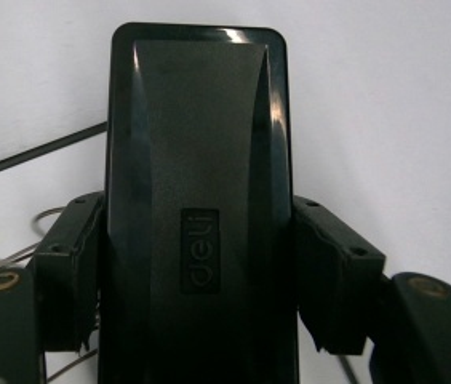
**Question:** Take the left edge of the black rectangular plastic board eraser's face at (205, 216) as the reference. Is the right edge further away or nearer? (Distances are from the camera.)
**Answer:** further away

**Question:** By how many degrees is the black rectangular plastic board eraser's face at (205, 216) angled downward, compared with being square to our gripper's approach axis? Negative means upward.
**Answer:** -25

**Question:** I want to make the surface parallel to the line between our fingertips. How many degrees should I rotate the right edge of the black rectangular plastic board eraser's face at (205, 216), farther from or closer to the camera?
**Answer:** turn it 1 degree closer to the camera

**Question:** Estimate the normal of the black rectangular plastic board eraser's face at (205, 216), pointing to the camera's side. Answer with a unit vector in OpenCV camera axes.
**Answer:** [0.22, -0.12, -0.97]

